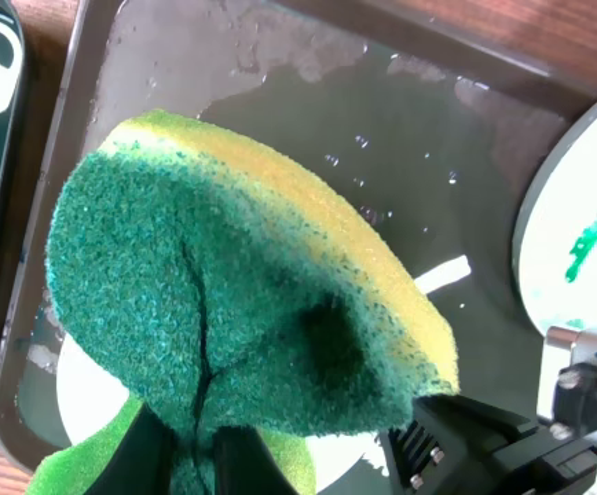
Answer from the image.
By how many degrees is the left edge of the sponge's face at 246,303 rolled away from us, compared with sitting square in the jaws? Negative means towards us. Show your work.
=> Normal (right, down, forward): [0.11, 0.09, -0.99]
Line between the fingertips: [0.97, 0.01, 0.23]
Result: 7
